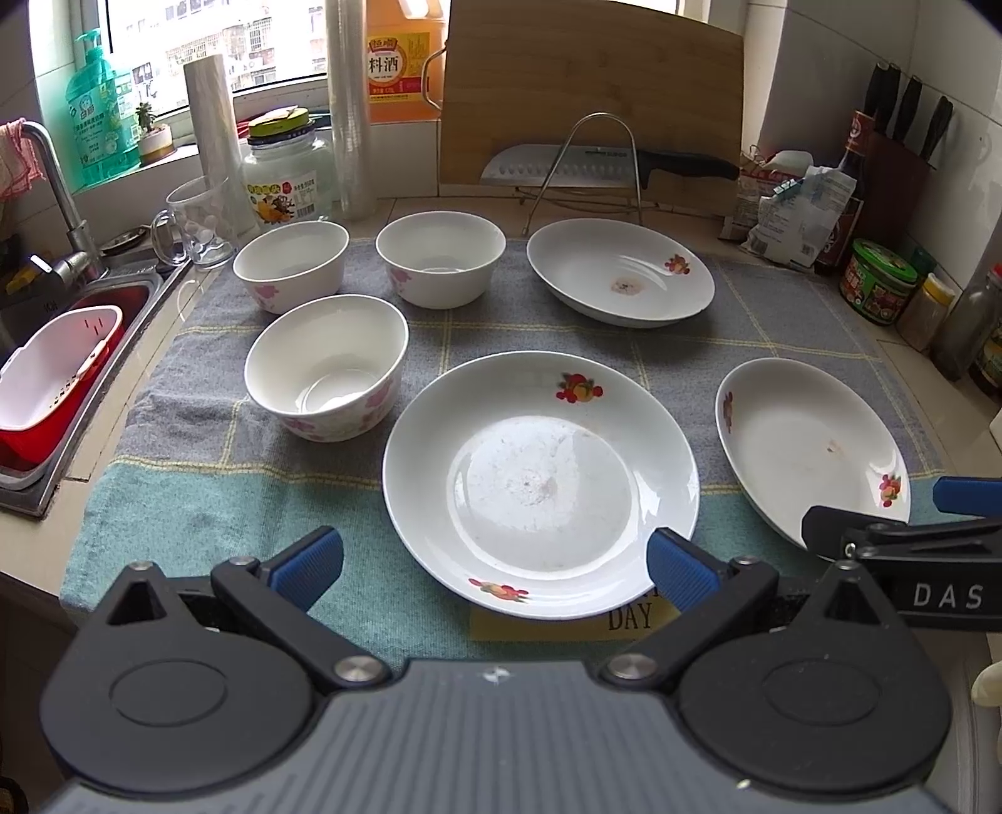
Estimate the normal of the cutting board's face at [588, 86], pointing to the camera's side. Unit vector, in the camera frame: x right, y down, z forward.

x=0.03, y=0.43, z=-0.90

